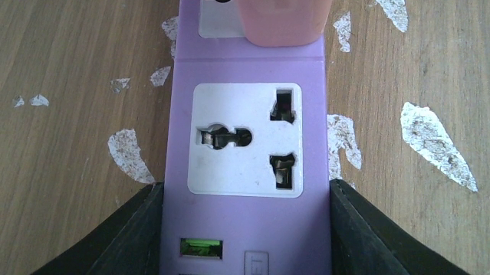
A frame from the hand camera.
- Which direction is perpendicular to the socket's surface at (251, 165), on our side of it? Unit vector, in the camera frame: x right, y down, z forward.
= x=-0.11, y=-0.10, z=-0.99
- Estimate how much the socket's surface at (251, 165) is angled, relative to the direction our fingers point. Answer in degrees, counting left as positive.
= 7
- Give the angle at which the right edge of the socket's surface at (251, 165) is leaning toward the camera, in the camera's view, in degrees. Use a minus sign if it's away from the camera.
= 5
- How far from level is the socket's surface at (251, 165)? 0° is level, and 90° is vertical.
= 1 degree
